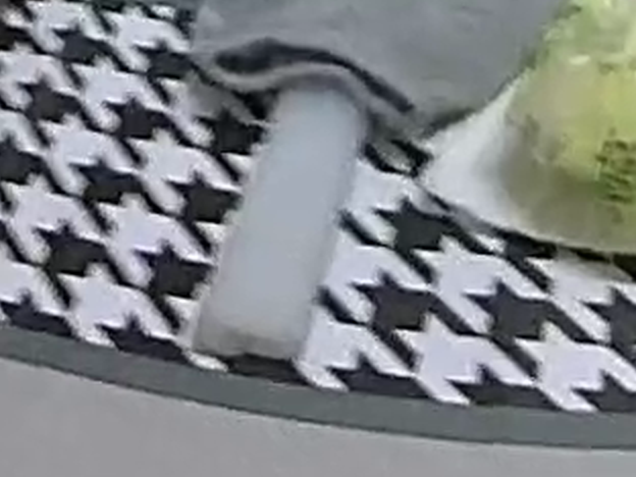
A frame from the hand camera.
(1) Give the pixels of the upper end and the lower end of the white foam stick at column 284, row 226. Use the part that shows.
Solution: column 329, row 85 and column 238, row 364
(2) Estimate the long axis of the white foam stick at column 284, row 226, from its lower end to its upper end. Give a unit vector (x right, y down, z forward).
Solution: x=0.22, y=-0.80, z=0.55
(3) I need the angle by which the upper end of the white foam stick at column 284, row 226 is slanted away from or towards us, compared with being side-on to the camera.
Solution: 34° away
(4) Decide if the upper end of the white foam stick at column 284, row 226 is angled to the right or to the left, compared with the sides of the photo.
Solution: right
